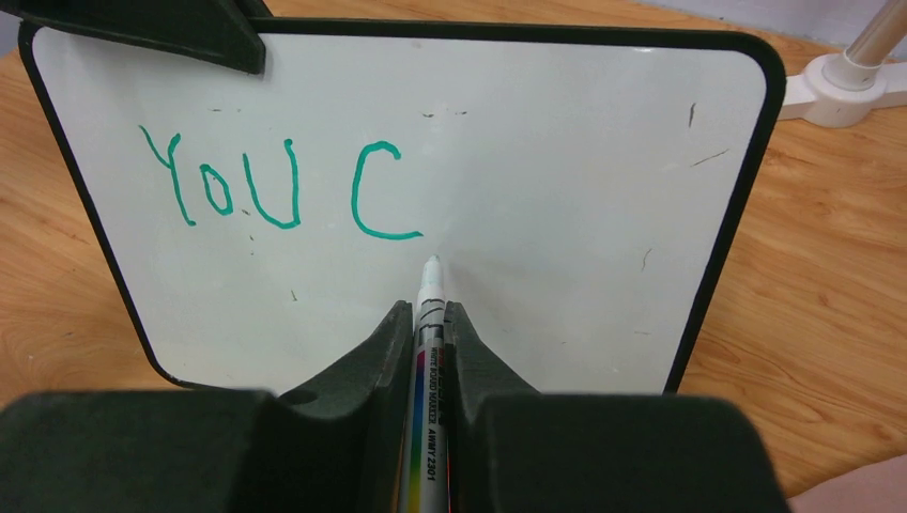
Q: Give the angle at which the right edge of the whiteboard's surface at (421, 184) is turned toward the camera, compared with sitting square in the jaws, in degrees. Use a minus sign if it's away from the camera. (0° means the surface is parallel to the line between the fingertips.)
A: 10
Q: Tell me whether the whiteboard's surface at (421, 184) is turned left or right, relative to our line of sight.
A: Left
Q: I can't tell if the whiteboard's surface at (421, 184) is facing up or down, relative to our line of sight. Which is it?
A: Down
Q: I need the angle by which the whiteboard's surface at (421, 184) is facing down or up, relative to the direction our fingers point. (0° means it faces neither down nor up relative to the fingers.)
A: Up by 19 degrees
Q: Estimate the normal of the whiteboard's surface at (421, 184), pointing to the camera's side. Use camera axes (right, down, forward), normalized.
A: [-0.17, 0.50, -0.85]
